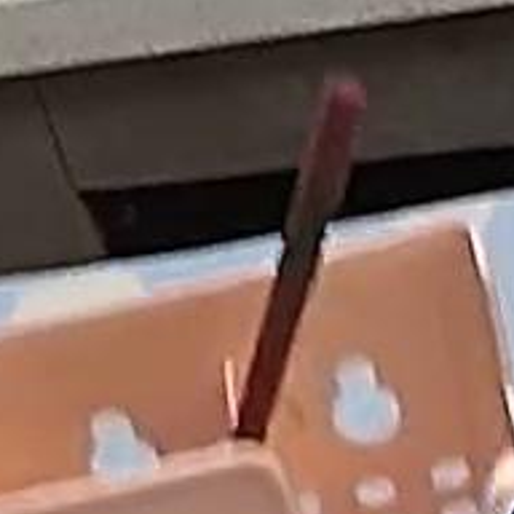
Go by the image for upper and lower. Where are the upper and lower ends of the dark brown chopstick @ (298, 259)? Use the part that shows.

(350, 76) and (245, 442)

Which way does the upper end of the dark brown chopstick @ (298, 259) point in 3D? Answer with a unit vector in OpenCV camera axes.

x=0.23, y=-0.84, z=-0.49

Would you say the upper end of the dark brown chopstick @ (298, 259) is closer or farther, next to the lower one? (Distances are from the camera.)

closer

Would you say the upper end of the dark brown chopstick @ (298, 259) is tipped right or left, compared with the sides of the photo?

right

